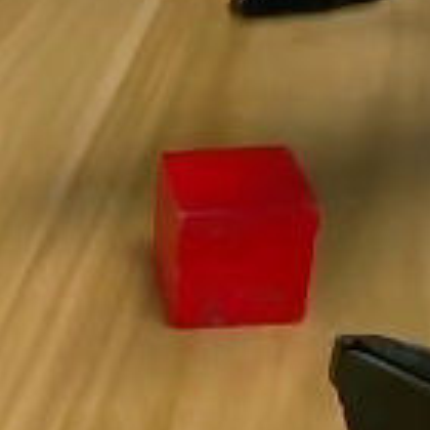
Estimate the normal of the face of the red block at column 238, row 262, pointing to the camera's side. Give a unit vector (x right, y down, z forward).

x=0.20, y=0.37, z=-0.91

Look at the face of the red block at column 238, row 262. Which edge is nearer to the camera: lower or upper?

Upper

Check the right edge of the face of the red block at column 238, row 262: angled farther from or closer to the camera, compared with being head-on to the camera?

Farther

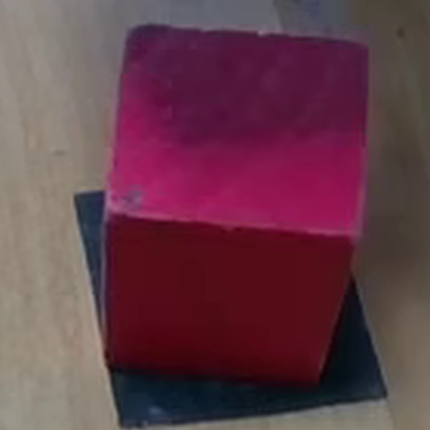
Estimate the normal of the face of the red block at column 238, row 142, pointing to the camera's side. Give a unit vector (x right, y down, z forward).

x=0.05, y=-0.63, z=-0.77

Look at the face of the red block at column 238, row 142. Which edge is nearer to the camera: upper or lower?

Lower

